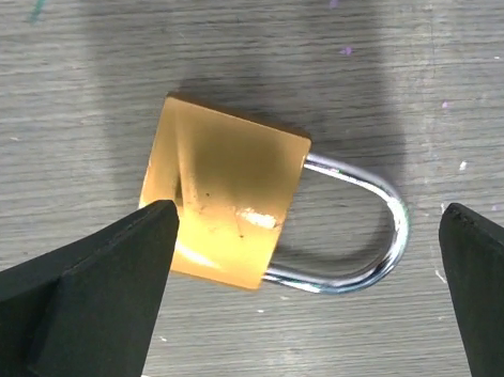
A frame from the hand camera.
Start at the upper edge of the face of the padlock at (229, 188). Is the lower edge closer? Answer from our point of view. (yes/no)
no
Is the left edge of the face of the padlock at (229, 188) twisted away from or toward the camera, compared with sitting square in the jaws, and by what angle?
2 degrees toward
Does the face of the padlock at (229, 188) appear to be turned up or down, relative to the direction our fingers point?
up
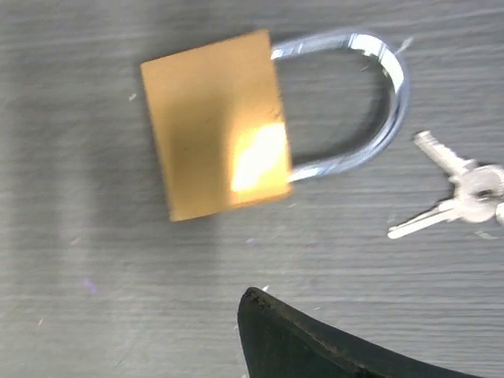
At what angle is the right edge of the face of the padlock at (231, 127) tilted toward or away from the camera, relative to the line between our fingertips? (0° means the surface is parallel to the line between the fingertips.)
10 degrees toward
